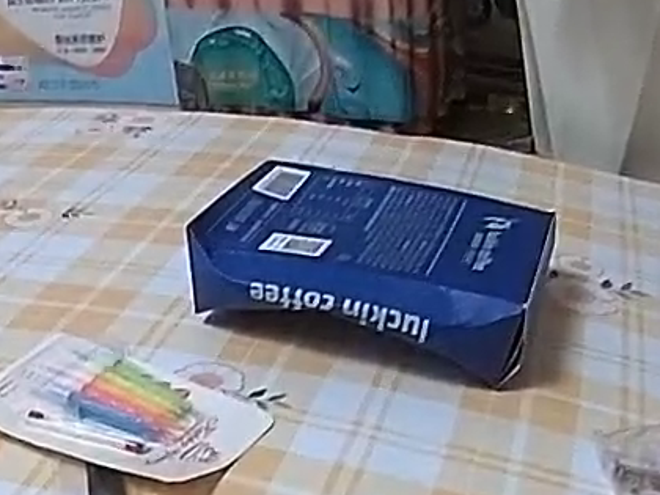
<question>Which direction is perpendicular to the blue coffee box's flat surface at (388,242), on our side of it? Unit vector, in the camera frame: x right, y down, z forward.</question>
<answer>x=0.00, y=-0.91, z=-0.42</answer>
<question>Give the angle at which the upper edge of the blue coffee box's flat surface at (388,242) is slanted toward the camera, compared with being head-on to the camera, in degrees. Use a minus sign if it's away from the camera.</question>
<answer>-66</answer>
